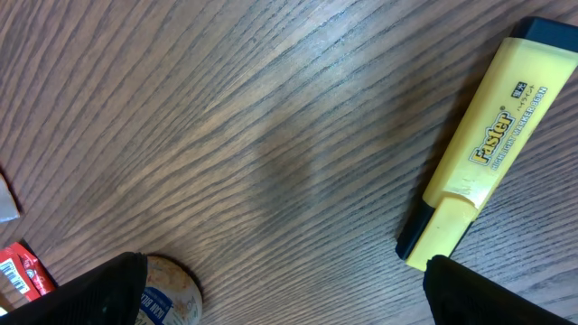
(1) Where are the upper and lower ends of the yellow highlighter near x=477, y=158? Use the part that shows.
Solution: x=558, y=20 and x=414, y=268
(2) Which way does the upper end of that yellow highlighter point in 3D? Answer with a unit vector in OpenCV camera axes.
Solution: (0.27, -0.88, -0.38)
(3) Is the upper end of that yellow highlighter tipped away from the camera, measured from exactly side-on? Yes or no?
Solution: no
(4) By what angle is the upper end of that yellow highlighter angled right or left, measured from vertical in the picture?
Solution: 30 degrees right
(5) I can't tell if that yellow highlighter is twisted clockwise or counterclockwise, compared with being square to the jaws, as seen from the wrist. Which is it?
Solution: clockwise
